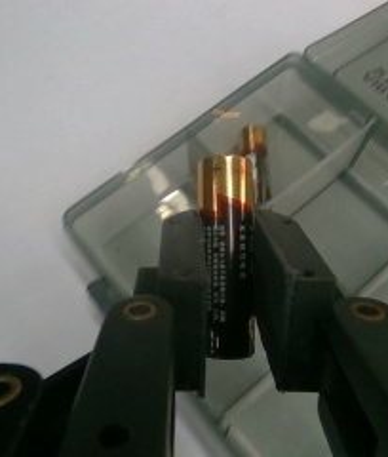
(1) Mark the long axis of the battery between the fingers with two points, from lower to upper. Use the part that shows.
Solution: (234, 358) and (229, 156)
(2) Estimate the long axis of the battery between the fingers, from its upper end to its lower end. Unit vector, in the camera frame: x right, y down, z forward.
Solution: x=0.02, y=1.00, z=-0.09
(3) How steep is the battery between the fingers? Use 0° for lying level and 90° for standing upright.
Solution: 17 degrees
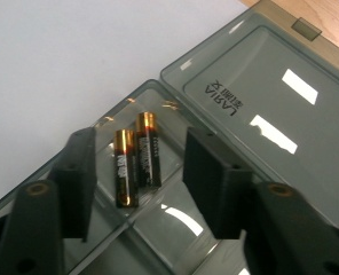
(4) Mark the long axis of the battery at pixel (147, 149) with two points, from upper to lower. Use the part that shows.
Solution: (144, 112) and (150, 187)
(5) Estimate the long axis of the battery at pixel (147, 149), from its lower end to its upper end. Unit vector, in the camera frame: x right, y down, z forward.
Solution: x=-0.10, y=-0.96, z=0.24
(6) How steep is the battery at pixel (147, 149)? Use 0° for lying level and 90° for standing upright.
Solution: 4 degrees
